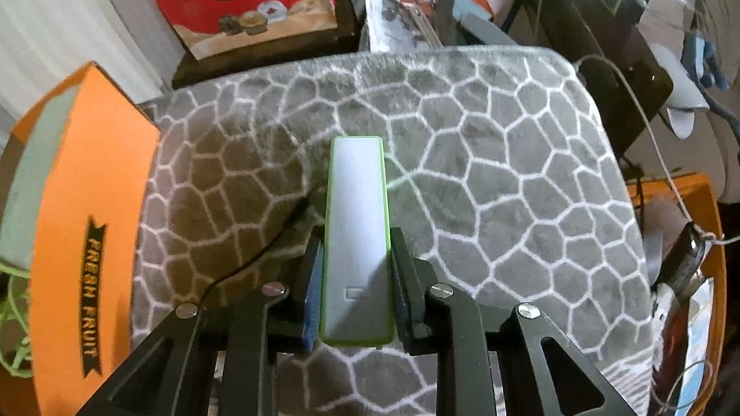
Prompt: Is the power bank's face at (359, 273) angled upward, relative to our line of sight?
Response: Yep

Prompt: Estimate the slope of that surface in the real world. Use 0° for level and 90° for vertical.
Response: 12°

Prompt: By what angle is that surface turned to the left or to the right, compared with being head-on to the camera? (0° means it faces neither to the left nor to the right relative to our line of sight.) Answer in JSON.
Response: {"direction": "left", "degrees": 3}

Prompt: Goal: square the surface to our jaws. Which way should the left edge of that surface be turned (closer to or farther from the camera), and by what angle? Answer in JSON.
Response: {"turn": "closer", "degrees": 4}

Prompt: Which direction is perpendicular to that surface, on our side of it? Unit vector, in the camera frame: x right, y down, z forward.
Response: (-0.02, -0.50, -0.86)

